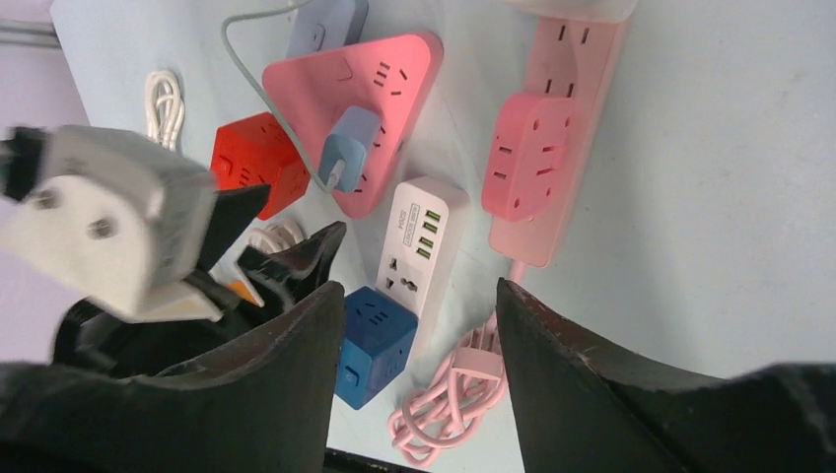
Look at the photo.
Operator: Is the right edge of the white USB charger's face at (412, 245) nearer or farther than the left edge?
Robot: Nearer
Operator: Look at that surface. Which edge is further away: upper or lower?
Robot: The lower edge
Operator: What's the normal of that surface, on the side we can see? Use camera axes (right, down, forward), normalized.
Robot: (-0.56, 0.26, -0.79)
